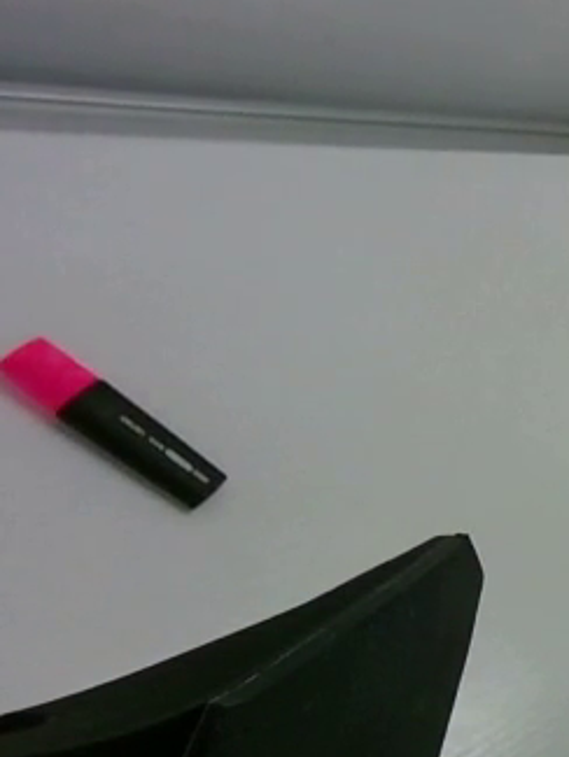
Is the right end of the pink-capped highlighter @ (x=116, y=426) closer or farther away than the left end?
closer
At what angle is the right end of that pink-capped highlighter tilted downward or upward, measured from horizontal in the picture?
35° downward
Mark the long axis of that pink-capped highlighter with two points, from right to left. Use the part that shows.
(x=213, y=493) and (x=8, y=351)
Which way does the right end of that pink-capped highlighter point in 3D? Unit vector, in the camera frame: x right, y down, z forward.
x=0.76, y=0.63, z=-0.15
